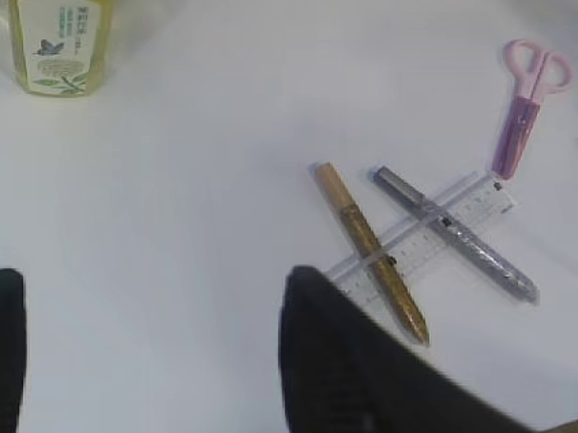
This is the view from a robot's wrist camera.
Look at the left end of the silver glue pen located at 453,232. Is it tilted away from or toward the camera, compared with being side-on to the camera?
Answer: toward
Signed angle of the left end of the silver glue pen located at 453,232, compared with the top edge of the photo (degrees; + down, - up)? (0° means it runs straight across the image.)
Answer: -40
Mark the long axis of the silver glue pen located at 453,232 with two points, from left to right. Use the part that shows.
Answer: 377,169 and 537,301
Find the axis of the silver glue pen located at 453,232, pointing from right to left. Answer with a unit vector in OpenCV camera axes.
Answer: x=-0.75, y=-0.66, z=-0.08
